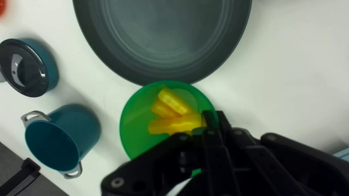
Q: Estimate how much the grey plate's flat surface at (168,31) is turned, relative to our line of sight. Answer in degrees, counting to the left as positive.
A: 14
